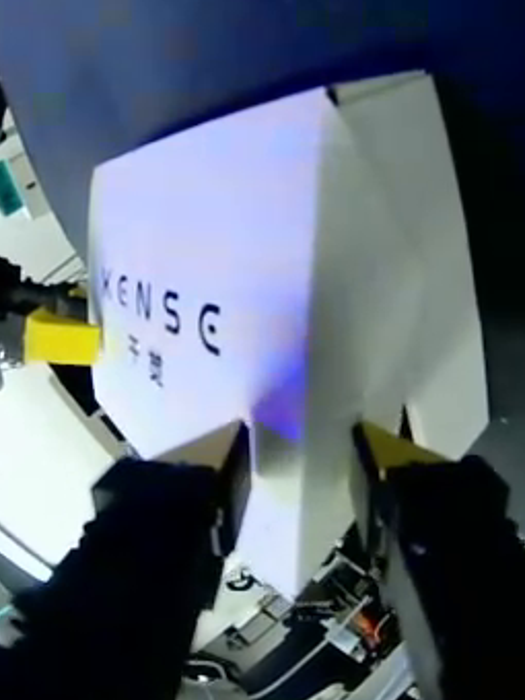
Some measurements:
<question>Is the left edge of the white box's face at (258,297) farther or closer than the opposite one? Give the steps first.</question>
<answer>Normal (right, down, forward): x=-0.81, y=0.18, z=-0.56
Result: Farther.</answer>
